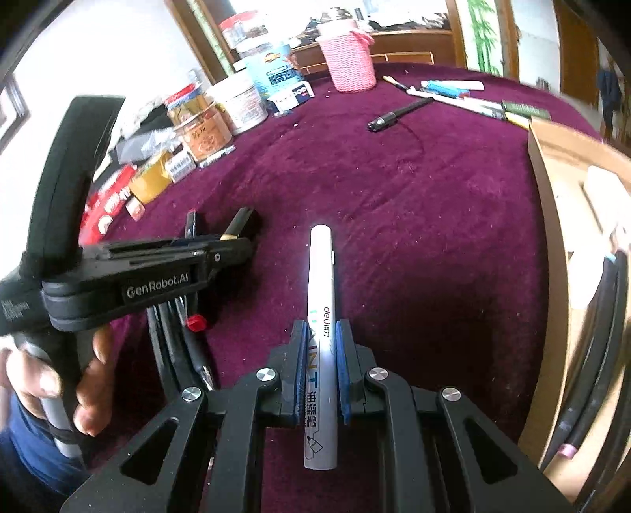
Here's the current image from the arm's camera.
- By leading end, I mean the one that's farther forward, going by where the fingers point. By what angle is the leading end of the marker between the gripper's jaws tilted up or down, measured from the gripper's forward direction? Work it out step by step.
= Ends: upper (321,225); lower (320,469)
Axis, lower to upper (right, down, forward): (0.01, -0.76, 0.65)
Fingers: (0.00, -0.21, 0.98)
Result: 37 degrees up
